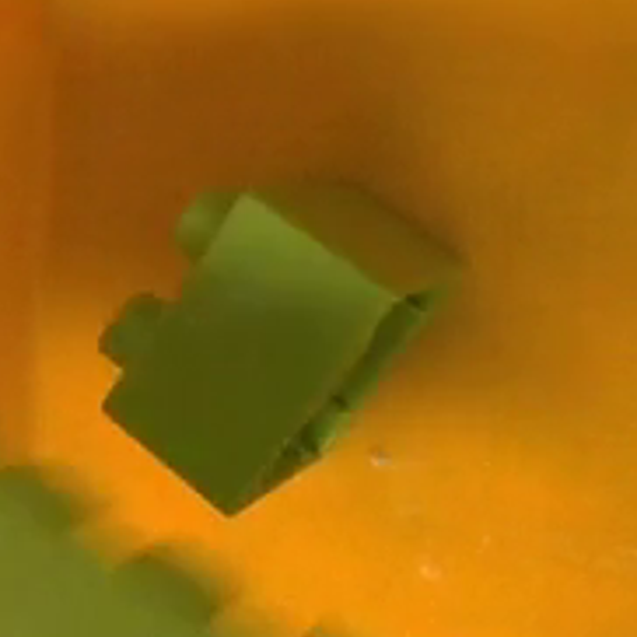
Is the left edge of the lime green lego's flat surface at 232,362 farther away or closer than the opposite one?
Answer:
farther away
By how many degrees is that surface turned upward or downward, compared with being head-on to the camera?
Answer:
10° down
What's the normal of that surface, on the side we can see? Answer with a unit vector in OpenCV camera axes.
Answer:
x=-0.30, y=0.14, z=-0.94
